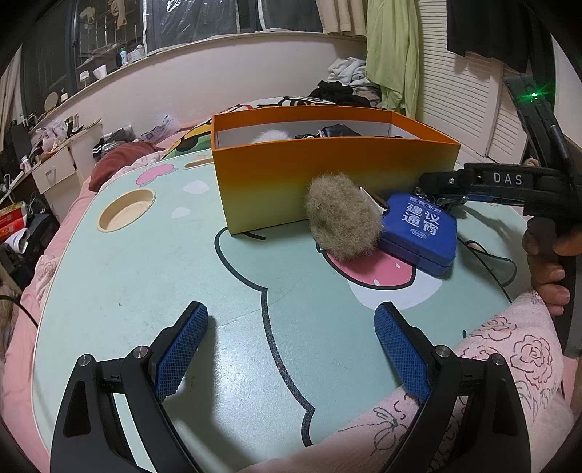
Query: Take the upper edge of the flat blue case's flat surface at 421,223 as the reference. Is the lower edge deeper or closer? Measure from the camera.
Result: Closer.
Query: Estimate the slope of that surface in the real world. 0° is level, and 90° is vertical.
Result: 5 deg.
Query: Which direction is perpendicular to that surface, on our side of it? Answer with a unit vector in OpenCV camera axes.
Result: (-0.06, -0.67, -0.74)
